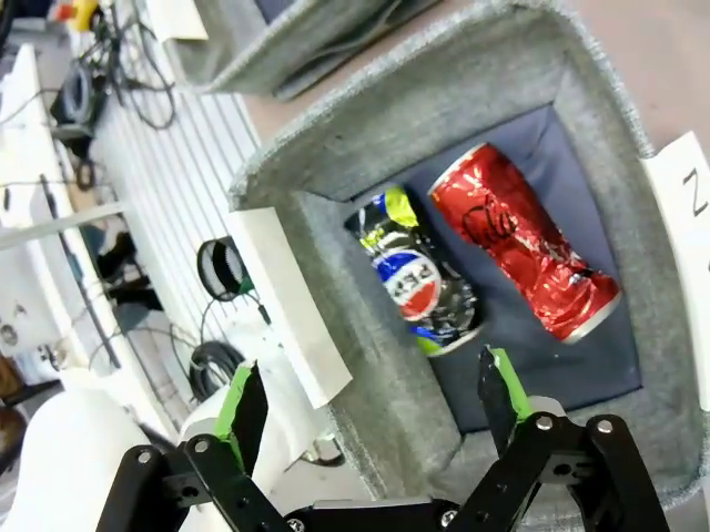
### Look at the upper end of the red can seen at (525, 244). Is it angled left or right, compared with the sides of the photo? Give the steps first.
Ends: upper (453, 163); lower (591, 329)
Result: Left

